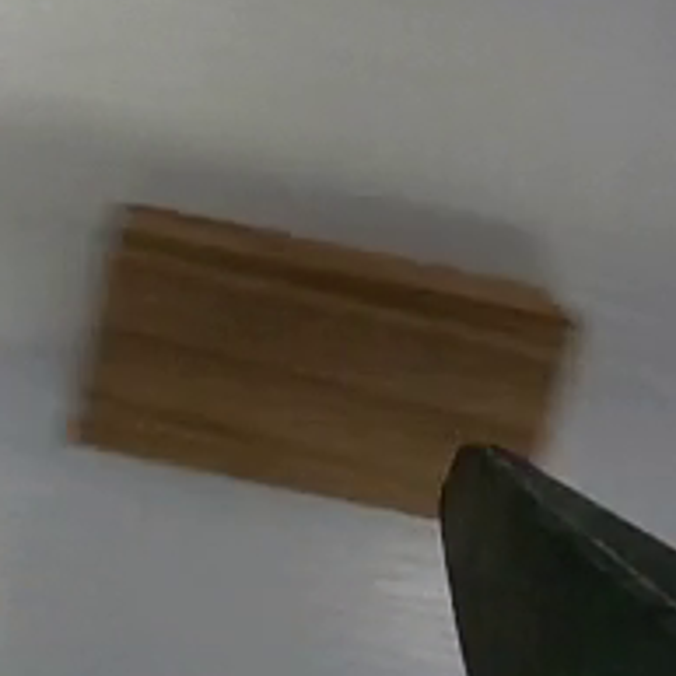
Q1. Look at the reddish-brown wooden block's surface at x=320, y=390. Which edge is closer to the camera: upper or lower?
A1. Upper.

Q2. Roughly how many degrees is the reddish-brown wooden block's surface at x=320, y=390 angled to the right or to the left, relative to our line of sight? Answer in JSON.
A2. {"direction": "right", "degrees": 6}

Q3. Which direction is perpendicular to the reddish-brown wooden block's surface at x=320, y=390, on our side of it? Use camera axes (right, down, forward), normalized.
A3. [0.10, 0.33, -0.94]

